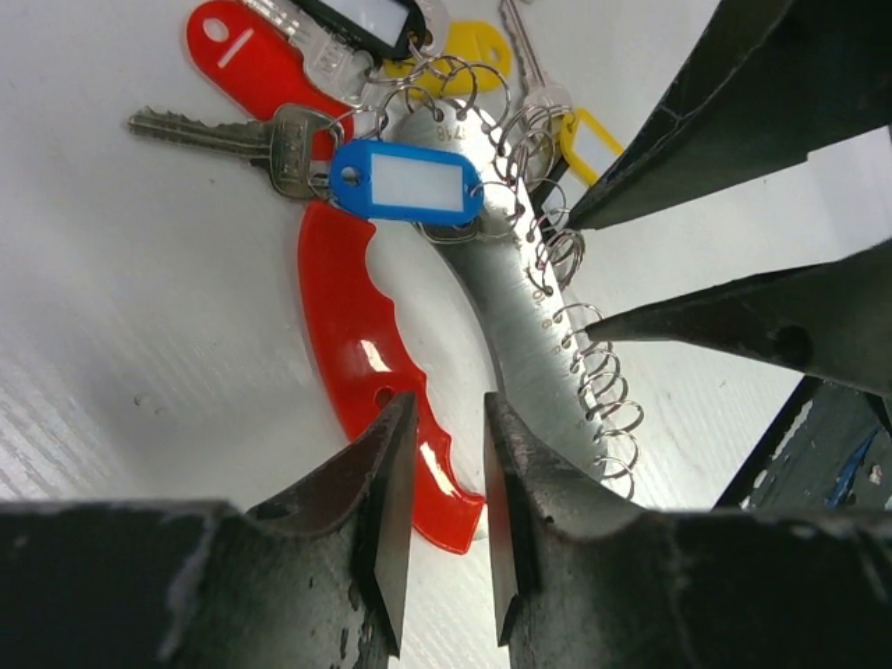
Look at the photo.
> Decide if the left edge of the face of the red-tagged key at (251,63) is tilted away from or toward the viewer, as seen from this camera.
toward the viewer
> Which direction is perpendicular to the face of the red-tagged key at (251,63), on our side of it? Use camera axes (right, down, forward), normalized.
[0.48, 0.01, -0.88]
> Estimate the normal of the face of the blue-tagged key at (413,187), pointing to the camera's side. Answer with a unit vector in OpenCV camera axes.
[0.50, 0.04, -0.86]
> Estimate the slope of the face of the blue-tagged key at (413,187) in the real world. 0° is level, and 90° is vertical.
1 degree
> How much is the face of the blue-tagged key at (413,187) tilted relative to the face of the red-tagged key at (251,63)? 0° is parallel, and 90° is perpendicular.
2 degrees
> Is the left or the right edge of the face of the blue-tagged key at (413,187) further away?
the right edge
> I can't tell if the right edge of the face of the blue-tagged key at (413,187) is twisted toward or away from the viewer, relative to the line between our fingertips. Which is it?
away from the viewer
